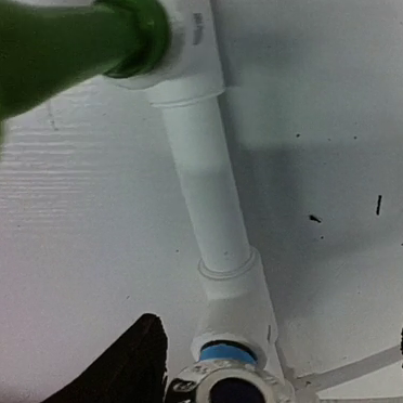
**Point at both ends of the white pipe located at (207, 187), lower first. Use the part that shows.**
(231, 271) and (187, 103)

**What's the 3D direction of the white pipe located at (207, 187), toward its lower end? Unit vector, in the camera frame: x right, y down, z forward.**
x=0.25, y=0.90, z=0.36

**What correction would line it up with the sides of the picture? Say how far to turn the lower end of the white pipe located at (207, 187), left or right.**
Turn it 15 degrees left.

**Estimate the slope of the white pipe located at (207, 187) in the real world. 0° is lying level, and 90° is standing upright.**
4 degrees.

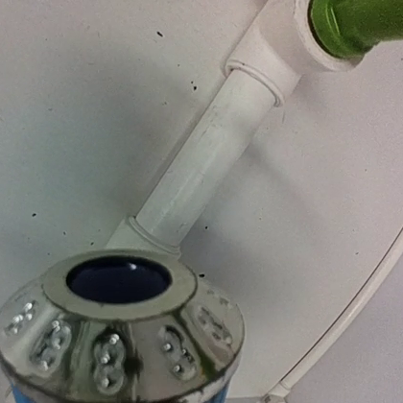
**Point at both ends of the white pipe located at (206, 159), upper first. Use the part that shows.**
(258, 81) and (153, 236)

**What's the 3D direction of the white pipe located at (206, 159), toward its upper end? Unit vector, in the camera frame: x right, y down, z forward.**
x=0.58, y=-0.81, z=-0.09

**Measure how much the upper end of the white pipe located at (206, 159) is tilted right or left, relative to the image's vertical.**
34 degrees right.

